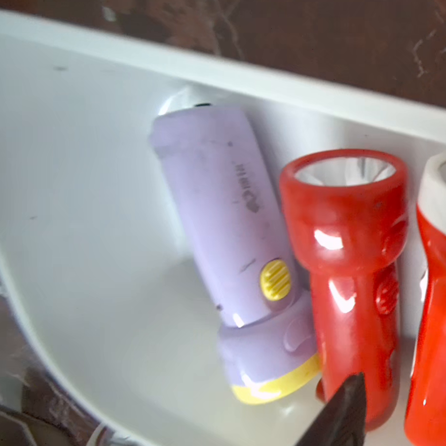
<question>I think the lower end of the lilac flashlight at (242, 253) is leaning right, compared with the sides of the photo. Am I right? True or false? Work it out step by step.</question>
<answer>Ends: lower (284, 396); upper (199, 105)
Result: true</answer>
